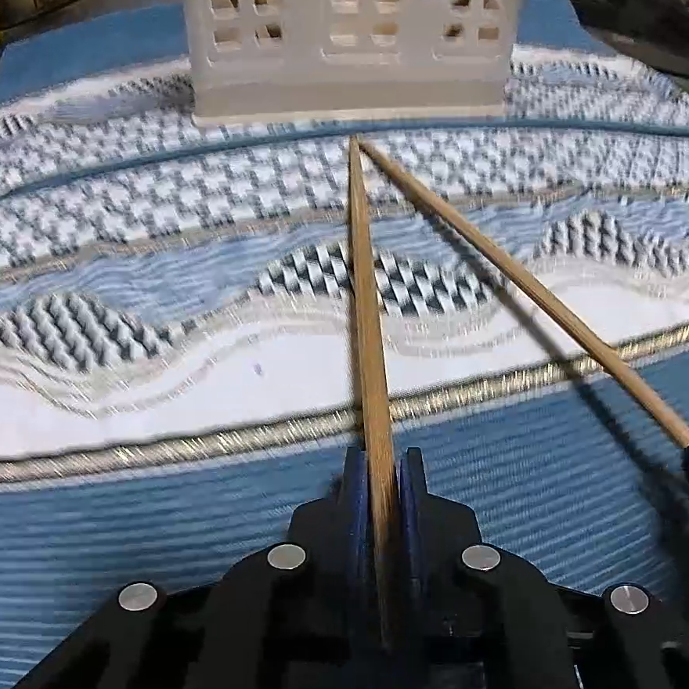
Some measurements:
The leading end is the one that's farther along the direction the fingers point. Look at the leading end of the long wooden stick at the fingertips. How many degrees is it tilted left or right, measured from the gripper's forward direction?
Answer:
left by 6 deg
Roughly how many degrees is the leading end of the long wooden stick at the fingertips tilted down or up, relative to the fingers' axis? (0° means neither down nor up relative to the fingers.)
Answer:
up by 35 deg
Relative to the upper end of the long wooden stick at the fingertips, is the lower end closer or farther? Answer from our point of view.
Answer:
closer
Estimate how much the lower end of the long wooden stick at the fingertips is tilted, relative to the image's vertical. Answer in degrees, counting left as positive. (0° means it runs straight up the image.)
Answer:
-5
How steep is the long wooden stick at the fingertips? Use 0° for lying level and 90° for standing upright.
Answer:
5 deg
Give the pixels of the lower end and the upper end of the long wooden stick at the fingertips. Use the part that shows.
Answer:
(x=395, y=646) and (x=353, y=137)
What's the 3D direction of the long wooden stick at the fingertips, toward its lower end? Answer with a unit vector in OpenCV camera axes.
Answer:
(0.03, 0.77, -0.63)
